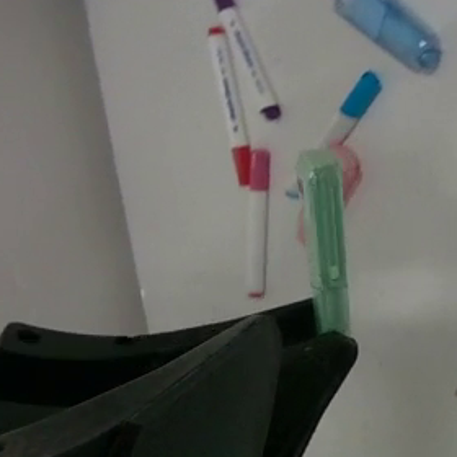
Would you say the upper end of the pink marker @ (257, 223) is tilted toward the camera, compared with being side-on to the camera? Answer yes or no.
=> Yes.
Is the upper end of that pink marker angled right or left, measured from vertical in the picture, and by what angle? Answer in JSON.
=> {"direction": "right", "degrees": 2}
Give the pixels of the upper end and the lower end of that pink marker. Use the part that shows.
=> (260, 149) and (254, 297)
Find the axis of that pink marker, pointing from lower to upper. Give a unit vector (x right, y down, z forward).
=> x=0.02, y=-0.90, z=-0.43
